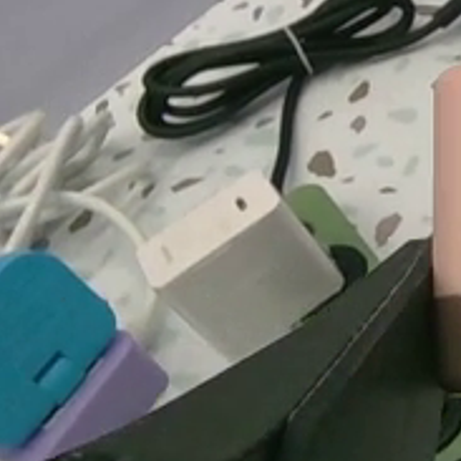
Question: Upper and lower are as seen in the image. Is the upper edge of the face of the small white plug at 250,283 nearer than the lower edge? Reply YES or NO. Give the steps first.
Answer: Normal (right, down, forward): x=0.28, y=0.52, z=-0.81
Result: YES

